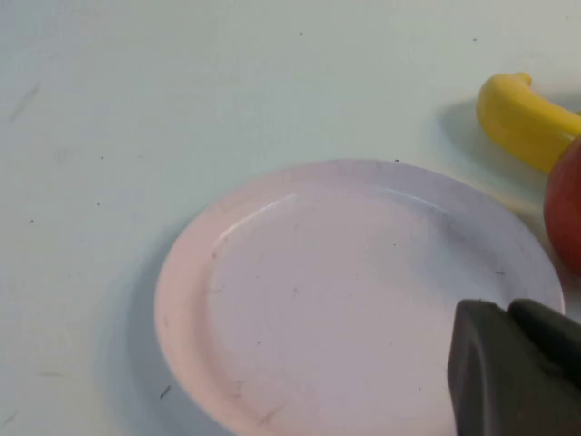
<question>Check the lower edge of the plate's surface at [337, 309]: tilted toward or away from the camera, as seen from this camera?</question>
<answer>toward</answer>
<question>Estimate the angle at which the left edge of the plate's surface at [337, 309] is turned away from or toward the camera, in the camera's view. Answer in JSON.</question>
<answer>{"direction": "none", "degrees": 0}</answer>
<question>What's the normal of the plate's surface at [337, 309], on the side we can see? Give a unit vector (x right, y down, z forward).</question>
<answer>(-0.06, -0.70, -0.71)</answer>
